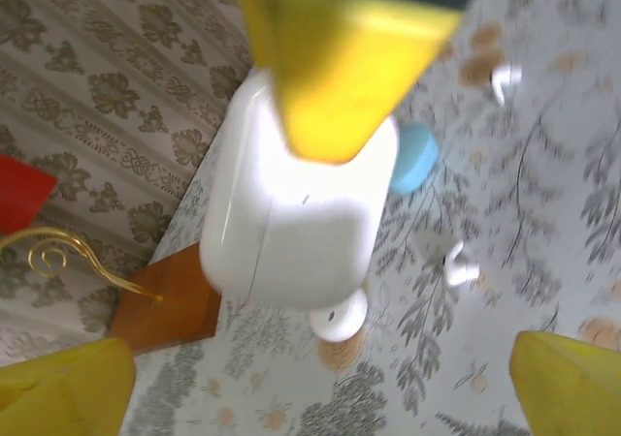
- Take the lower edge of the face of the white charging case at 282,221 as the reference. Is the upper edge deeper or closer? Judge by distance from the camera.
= closer
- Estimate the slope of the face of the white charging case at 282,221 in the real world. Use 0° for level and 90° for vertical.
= 64 degrees
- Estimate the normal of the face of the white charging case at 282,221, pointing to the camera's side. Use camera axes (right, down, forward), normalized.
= x=0.16, y=0.14, z=-0.98
